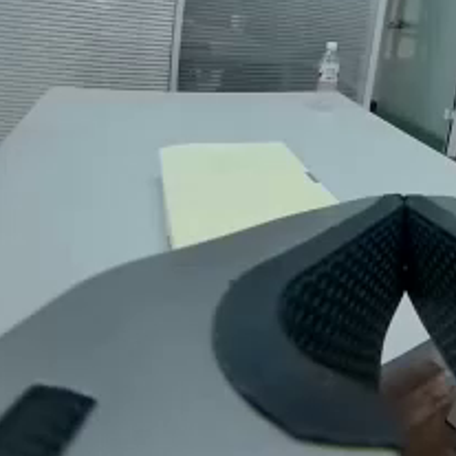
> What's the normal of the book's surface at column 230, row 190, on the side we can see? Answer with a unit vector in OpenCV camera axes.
x=-0.02, y=-0.80, z=-0.60
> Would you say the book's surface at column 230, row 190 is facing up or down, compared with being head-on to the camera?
up
